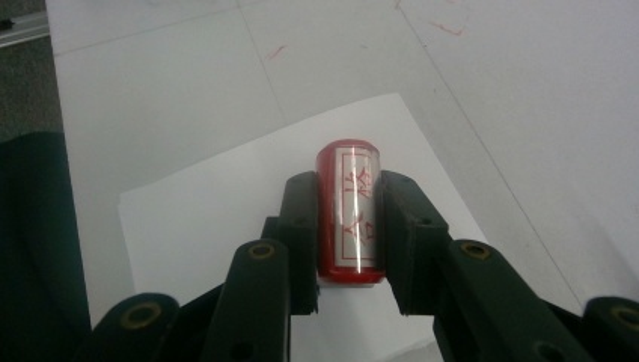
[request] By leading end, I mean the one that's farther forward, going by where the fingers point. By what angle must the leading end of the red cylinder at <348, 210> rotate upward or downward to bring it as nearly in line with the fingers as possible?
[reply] turn it down by 52 degrees
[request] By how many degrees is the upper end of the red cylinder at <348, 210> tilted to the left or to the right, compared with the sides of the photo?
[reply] left by 1 degree
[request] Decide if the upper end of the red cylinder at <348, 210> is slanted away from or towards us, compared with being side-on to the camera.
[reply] away
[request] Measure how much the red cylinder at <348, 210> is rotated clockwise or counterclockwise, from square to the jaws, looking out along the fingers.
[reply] 0 degrees
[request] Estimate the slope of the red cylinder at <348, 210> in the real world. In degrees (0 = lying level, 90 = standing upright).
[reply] 0 degrees
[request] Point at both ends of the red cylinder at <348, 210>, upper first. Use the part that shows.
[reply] <346, 139> and <350, 283>
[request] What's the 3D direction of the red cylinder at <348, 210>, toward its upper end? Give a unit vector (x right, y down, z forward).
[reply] (0.01, -0.94, 0.35)
